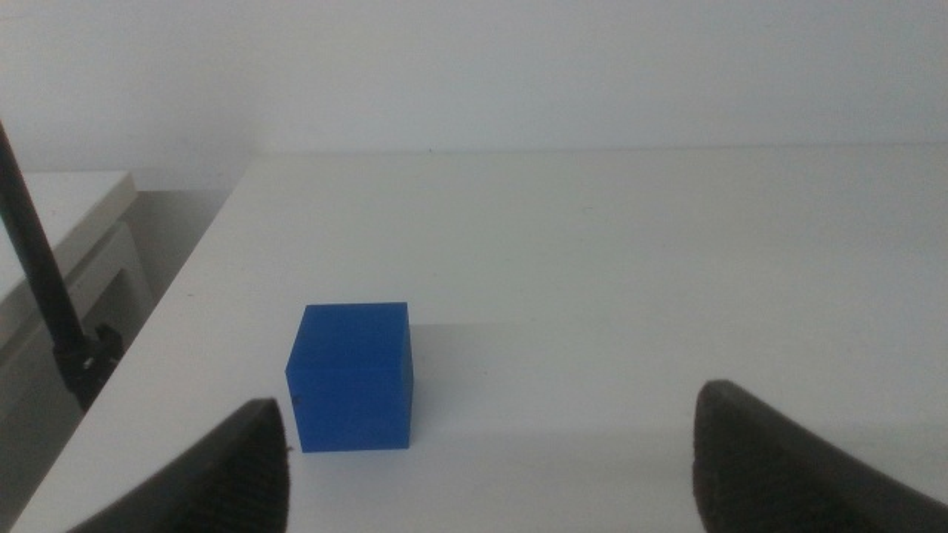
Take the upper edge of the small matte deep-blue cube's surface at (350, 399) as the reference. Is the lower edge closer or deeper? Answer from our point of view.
deeper
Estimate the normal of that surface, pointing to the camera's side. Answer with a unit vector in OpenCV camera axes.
x=0.02, y=0.50, z=-0.87
